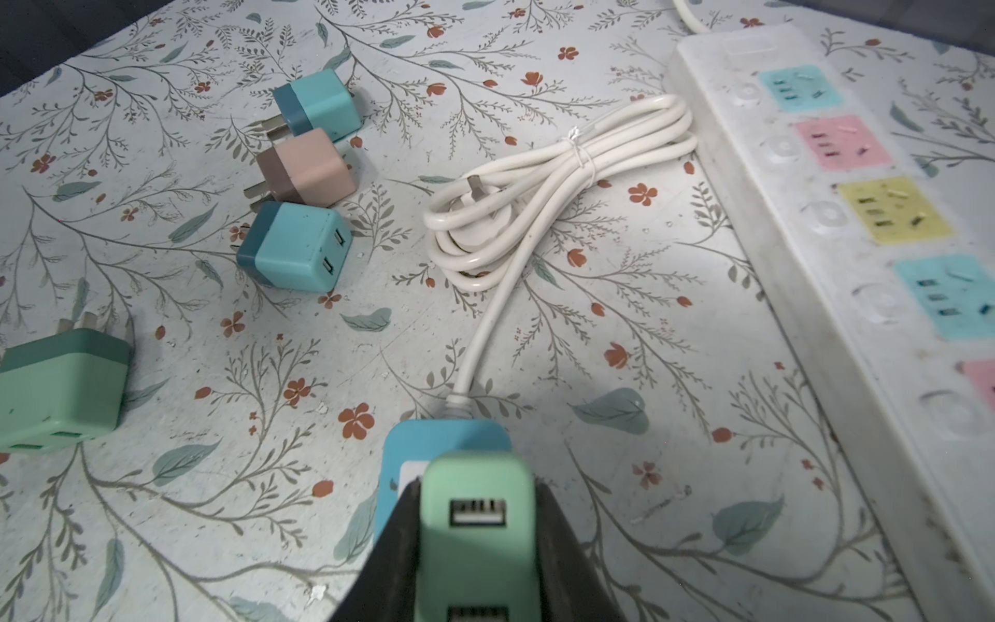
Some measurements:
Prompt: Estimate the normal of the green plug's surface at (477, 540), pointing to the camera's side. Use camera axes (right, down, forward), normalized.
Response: x=0.03, y=-0.27, z=-0.96

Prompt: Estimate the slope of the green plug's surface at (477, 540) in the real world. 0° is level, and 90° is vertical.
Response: 11°.

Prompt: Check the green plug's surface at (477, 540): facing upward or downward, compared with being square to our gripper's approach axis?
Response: Upward.

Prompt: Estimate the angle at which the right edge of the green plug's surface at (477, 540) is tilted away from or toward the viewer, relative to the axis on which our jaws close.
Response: Toward the viewer by 1°.

